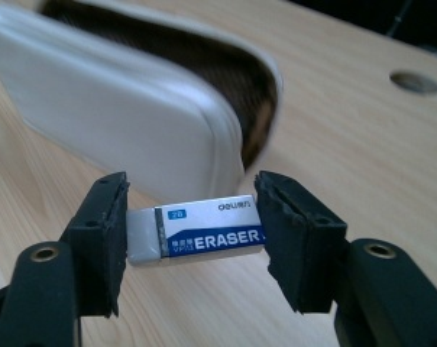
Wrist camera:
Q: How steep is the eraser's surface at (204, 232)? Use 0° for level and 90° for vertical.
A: 17 degrees
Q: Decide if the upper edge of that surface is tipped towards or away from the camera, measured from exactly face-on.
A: away from the camera
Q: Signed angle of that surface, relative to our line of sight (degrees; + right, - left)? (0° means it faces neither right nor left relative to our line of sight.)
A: 9
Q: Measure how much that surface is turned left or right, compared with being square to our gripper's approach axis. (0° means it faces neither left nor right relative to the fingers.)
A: right by 3 degrees
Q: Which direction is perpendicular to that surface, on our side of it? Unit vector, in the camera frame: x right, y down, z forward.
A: [0.18, -0.42, -0.89]
